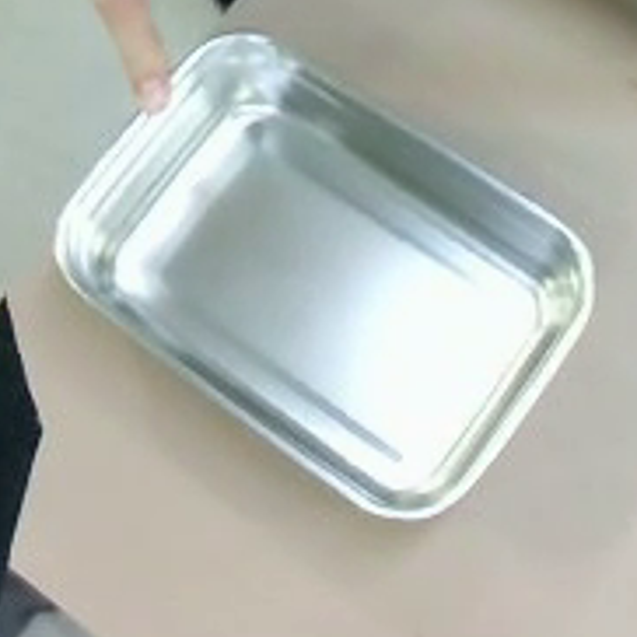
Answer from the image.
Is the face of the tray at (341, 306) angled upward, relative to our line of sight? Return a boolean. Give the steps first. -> Normal (right, down, forward): x=-0.07, y=-0.20, z=-0.98
Result: True
